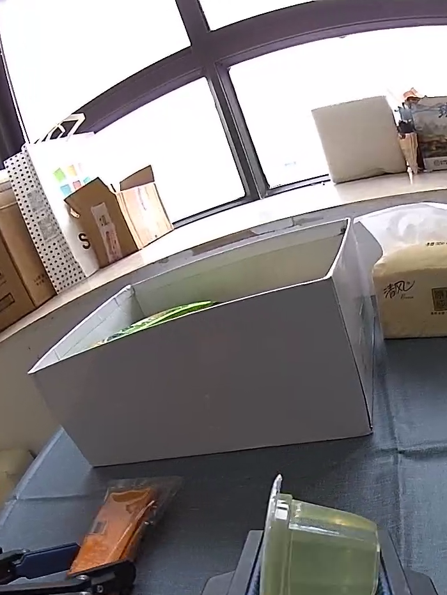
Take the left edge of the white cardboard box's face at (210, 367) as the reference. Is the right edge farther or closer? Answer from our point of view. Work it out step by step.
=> Normal (right, down, forward): x=-0.31, y=0.37, z=-0.87
Result: closer
